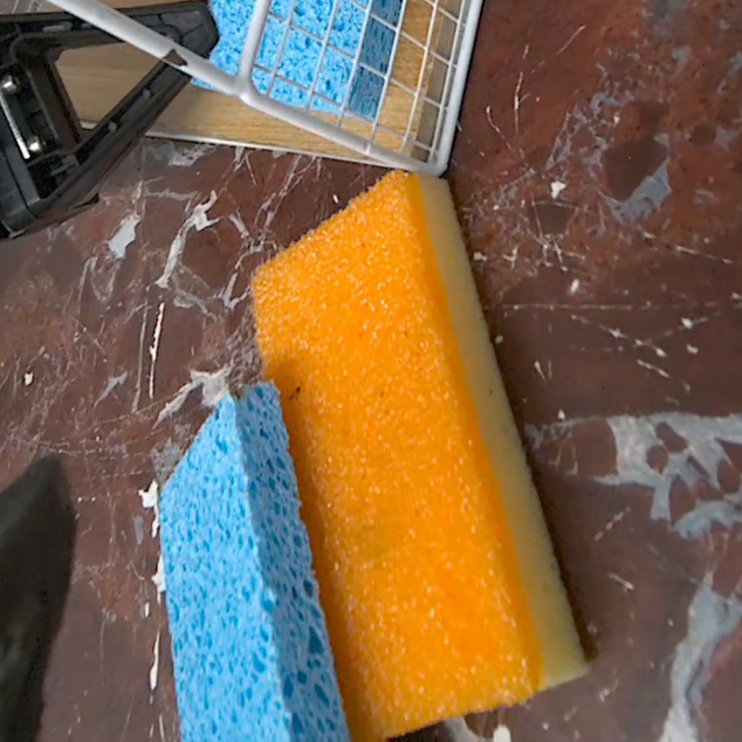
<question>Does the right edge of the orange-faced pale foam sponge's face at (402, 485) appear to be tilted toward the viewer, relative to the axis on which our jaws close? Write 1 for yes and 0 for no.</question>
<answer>1</answer>
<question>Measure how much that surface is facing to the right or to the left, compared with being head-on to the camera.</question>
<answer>41 deg left</answer>
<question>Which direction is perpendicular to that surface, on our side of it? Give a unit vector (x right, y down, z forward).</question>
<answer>(-0.69, -0.06, -0.73)</answer>
